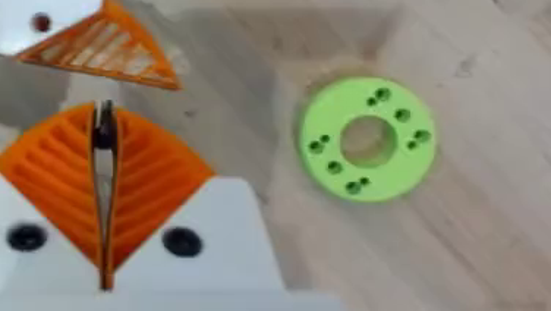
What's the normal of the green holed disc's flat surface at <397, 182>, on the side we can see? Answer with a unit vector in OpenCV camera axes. (0.16, 0.28, -0.95)
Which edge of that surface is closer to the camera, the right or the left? Left
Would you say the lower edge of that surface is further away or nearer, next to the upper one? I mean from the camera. Further away
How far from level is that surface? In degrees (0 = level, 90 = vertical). 3°
